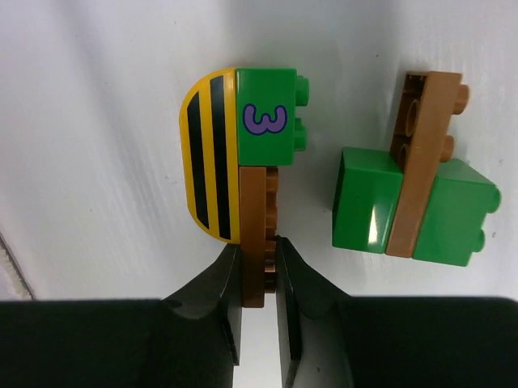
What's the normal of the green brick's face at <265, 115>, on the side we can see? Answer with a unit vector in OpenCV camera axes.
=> x=0.01, y=0.36, z=-0.93
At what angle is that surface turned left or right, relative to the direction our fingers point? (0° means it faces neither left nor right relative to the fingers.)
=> 1 deg right
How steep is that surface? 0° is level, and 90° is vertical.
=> 13 deg
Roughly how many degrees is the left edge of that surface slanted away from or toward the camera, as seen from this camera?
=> 2 deg toward the camera
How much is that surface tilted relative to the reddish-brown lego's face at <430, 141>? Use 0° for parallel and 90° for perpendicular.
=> 16 deg
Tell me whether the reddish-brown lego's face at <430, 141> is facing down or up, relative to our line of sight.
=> down
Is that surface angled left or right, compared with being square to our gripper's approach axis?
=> left
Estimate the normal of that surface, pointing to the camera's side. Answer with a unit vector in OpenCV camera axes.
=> x=-0.25, y=0.29, z=-0.92
